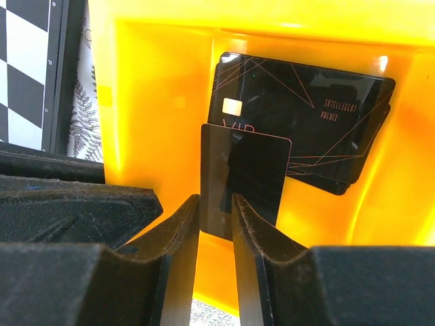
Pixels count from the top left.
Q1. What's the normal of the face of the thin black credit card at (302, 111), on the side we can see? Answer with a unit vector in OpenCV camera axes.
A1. x=-0.34, y=0.40, z=-0.85

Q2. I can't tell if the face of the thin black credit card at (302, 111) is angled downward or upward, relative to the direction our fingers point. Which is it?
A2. Up.

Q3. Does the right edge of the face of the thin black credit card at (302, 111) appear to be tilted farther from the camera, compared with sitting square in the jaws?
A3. No.

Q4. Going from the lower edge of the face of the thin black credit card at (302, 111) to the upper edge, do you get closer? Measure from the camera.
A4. Yes.

